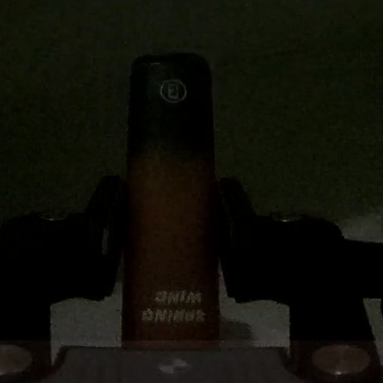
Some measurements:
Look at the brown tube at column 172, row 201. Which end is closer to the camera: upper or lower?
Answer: The lower end.
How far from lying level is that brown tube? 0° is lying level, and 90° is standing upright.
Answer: 7°.
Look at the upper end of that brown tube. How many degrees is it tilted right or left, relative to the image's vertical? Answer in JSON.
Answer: {"direction": "none", "degrees": 0}
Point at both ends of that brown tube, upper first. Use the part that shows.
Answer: column 171, row 54 and column 173, row 348
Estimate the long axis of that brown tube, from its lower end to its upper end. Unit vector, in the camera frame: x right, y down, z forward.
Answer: (-0.02, -0.91, 0.40)
